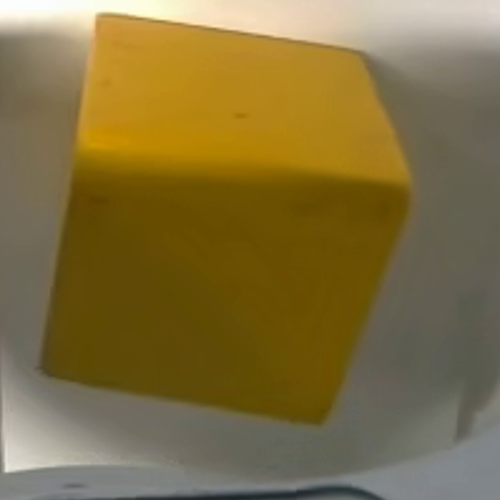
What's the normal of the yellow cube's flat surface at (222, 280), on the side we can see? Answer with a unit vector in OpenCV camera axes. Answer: (0.10, 0.50, -0.86)
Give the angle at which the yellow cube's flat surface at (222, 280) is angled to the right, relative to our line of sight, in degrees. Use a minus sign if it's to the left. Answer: 5
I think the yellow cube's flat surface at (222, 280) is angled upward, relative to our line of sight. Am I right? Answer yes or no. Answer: no
